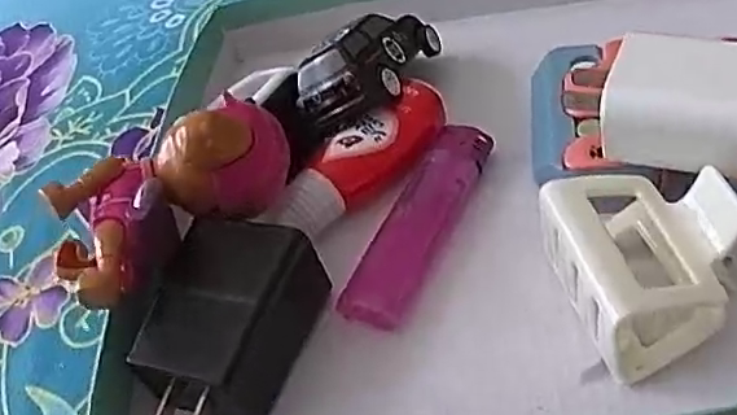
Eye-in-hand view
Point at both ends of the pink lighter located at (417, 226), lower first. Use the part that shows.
(364, 328) and (472, 125)
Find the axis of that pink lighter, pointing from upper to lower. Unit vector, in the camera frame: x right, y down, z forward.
x=-0.43, y=0.73, z=-0.54
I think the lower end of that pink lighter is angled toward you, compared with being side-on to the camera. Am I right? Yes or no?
Yes.
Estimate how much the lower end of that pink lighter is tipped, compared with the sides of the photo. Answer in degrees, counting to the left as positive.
28
